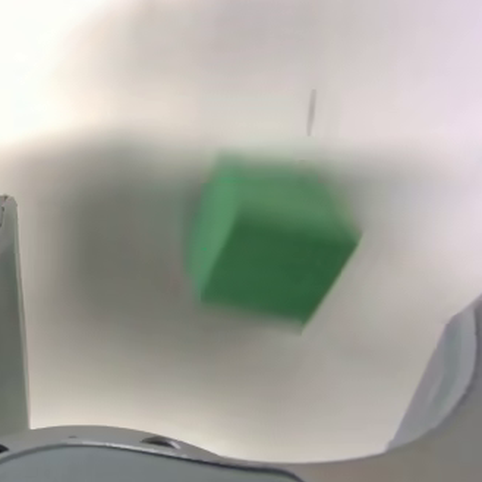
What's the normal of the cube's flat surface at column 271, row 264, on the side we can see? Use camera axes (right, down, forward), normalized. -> [0.16, 0.54, -0.83]
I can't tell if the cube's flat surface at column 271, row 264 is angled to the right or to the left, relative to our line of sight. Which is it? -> right
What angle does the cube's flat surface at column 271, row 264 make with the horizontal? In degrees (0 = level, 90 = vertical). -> 1 deg
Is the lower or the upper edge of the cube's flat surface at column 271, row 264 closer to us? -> upper
